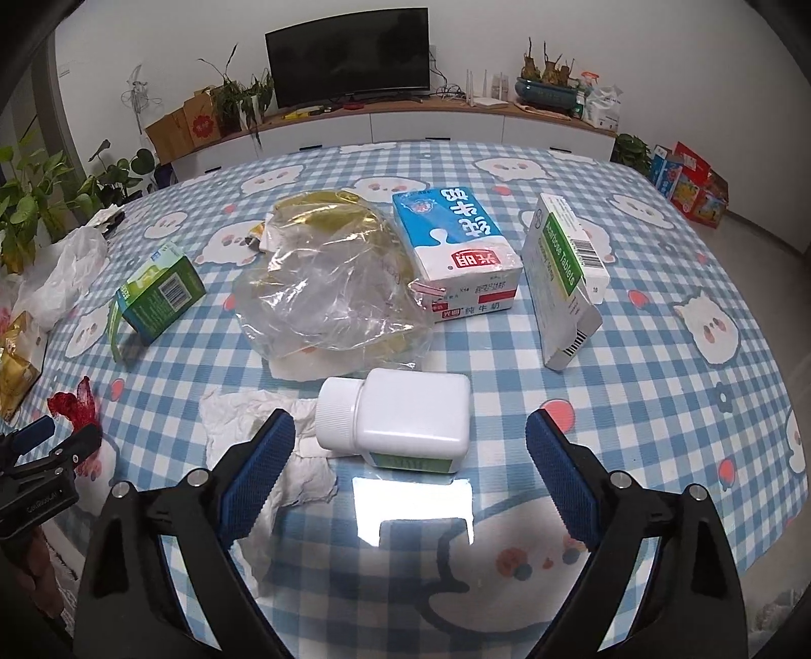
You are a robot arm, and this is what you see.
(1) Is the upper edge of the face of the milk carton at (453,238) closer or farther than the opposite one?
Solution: farther
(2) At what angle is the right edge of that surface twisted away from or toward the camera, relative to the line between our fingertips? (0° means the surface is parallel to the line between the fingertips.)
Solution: toward by 2 degrees
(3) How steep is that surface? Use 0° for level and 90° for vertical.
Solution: 1 degree
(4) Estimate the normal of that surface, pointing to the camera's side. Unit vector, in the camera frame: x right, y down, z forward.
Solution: [-0.05, -0.60, -0.80]
